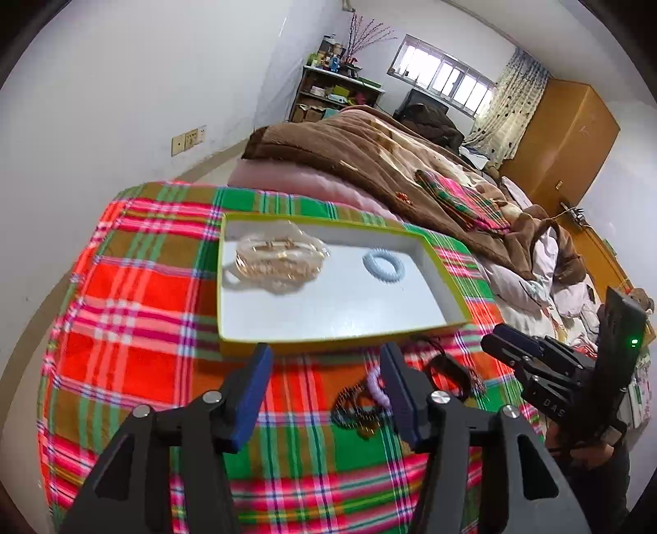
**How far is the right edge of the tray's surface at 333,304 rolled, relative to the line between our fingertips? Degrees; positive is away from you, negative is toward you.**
17

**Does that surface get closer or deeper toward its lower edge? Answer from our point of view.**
closer

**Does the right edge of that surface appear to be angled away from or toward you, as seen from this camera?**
away

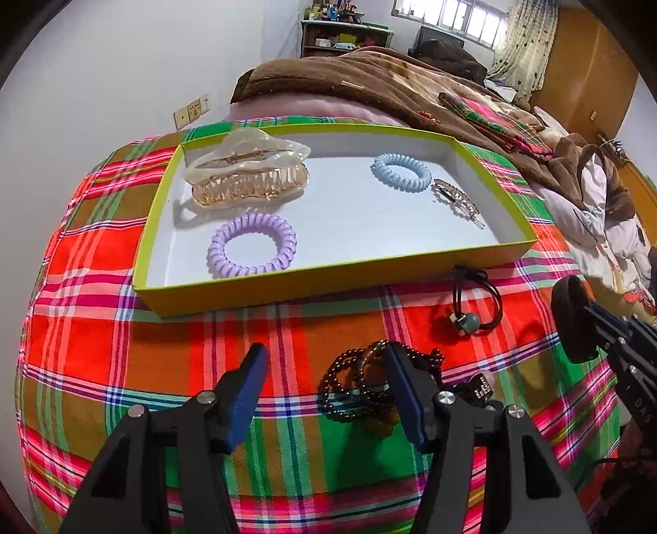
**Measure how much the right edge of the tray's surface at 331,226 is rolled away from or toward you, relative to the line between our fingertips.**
away by 4 degrees

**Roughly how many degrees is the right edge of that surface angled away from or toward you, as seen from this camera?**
away by 9 degrees

